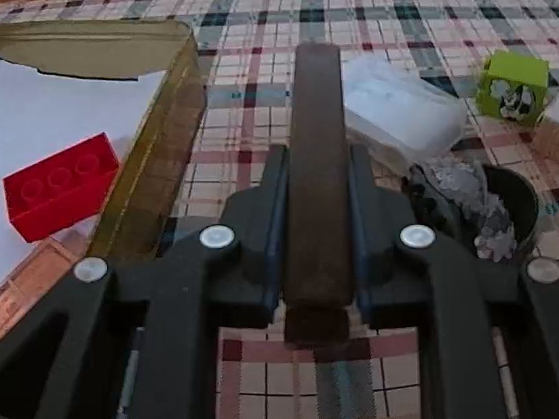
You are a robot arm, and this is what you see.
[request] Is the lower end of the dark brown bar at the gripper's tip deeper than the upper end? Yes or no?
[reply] no
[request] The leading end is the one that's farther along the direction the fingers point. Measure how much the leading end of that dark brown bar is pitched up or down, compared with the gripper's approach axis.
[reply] 18 deg up
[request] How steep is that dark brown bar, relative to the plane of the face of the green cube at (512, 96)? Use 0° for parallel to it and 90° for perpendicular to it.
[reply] 60 deg
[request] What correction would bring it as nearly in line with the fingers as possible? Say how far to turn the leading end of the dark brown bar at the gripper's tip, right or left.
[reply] turn it 1 deg left
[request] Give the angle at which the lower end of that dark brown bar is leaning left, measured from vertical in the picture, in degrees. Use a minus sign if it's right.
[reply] 0
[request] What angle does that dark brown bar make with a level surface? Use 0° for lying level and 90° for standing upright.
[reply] 1 deg
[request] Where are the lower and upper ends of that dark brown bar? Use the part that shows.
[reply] (317, 344) and (319, 43)
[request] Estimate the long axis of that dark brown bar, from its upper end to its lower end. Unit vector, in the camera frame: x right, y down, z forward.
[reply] x=-0.07, y=0.82, z=-0.56
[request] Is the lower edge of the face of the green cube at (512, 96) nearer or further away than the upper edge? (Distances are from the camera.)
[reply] further away
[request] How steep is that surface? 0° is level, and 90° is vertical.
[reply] 88 deg
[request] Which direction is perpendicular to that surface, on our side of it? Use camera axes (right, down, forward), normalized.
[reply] x=-0.56, y=0.67, z=-0.49
